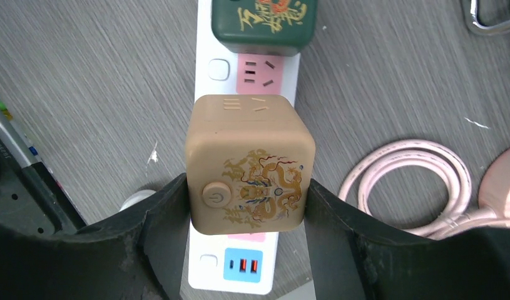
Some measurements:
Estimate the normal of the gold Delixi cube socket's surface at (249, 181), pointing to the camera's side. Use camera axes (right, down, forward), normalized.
[0.07, 0.39, -0.92]
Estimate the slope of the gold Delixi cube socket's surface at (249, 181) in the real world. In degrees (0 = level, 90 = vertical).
12 degrees
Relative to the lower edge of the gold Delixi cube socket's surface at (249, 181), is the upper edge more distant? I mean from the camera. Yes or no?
No
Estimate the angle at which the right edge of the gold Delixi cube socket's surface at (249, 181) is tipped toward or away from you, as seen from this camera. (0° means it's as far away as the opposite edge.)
Away by 3 degrees
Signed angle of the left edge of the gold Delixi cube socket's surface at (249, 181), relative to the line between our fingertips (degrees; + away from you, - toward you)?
-4
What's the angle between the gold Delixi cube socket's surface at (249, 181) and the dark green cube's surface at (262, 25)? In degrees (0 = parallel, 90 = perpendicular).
11 degrees
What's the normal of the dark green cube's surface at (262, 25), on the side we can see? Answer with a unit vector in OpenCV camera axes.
[-0.06, 0.27, -0.96]
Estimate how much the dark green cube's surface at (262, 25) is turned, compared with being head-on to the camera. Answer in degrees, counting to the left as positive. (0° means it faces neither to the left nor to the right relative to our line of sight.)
2
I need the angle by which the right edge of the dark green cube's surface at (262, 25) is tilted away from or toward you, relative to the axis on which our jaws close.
Toward by 4 degrees
